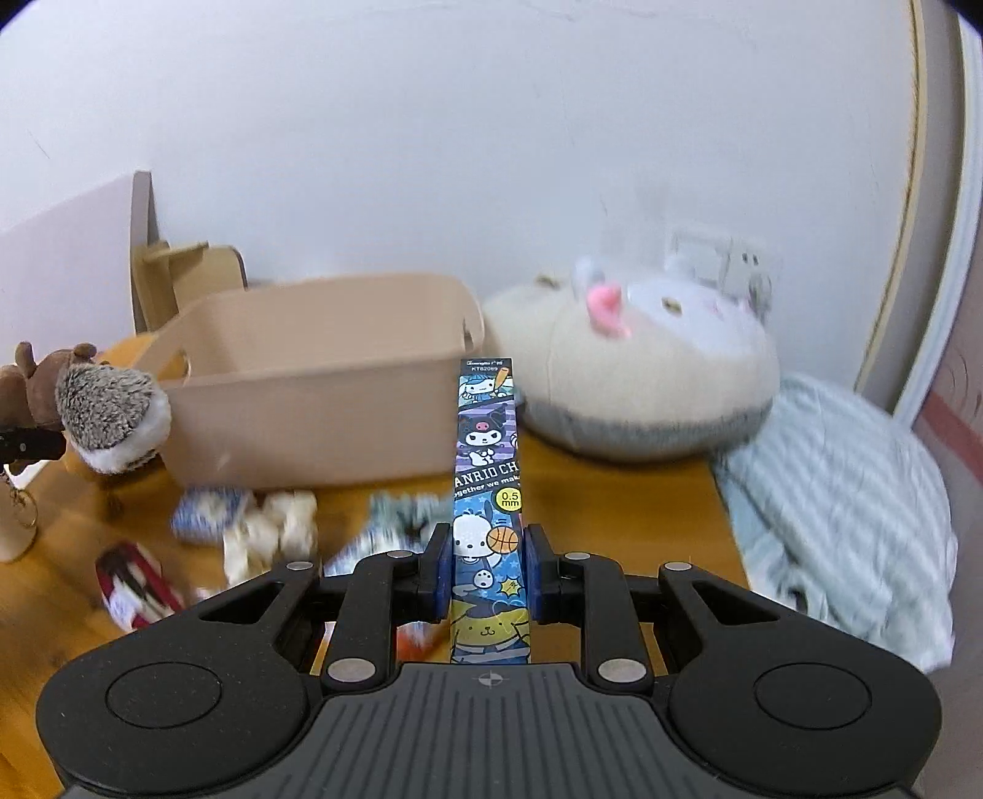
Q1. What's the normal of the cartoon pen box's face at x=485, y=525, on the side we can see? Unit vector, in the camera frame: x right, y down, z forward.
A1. [-0.02, -0.72, -0.70]

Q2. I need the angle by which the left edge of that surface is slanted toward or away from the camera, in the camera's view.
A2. 2° away.

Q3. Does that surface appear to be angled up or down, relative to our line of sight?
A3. Up.

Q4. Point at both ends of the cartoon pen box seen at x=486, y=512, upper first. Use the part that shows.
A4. x=485, y=358 and x=487, y=664

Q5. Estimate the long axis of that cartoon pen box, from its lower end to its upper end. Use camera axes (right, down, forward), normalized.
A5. [-0.01, -0.70, 0.71]

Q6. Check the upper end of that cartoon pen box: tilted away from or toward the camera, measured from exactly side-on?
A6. Away.

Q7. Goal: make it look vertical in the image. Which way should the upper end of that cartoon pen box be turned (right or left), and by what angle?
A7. 0°.

